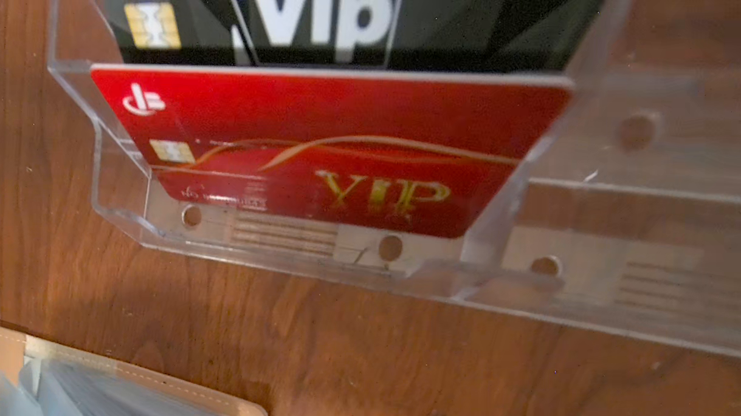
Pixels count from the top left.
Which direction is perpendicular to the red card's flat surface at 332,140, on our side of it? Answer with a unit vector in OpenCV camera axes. [-0.15, 0.89, -0.43]
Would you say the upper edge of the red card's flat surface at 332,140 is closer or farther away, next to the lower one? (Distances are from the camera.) closer
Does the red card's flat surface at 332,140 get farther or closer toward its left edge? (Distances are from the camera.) farther
